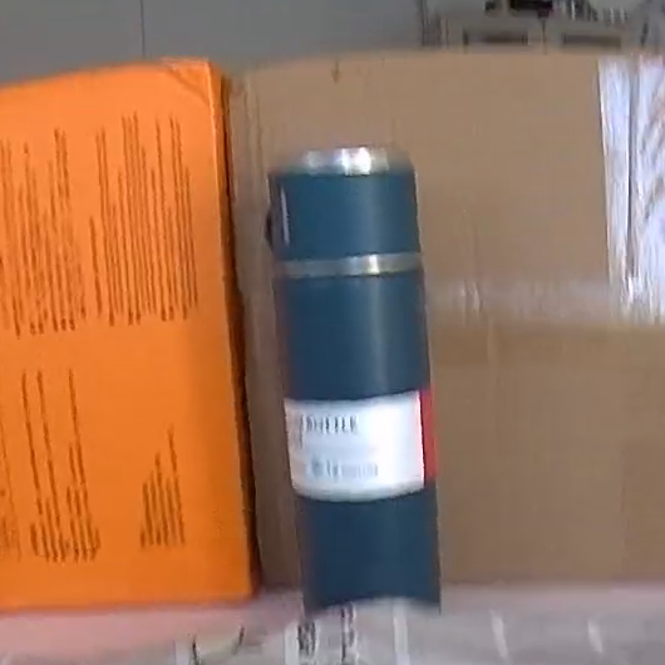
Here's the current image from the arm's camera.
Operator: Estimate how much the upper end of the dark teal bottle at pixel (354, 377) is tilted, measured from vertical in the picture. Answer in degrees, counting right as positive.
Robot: -3
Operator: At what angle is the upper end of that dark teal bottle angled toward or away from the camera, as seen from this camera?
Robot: Toward by 8 degrees.
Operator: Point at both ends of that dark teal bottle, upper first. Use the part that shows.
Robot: (342, 148) and (365, 607)
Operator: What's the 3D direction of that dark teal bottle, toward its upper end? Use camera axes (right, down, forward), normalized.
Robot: (-0.05, -0.99, -0.09)
